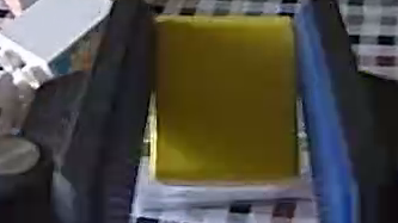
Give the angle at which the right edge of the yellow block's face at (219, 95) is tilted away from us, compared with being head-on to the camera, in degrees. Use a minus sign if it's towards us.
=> -1
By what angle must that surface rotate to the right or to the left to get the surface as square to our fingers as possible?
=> turn it right by 2 degrees
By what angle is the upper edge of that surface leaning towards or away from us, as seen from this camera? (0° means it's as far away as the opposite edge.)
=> towards by 6 degrees
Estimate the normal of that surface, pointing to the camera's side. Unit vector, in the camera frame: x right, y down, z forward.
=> (-0.05, 0.13, -0.99)
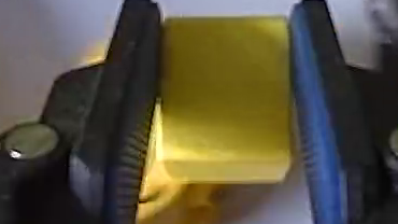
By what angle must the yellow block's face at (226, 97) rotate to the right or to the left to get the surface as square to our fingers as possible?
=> 0 degrees
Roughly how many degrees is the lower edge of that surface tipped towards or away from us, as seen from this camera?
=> away by 1 degree
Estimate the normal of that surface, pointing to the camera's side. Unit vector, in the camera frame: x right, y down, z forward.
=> (-0.02, 0.04, -1.00)
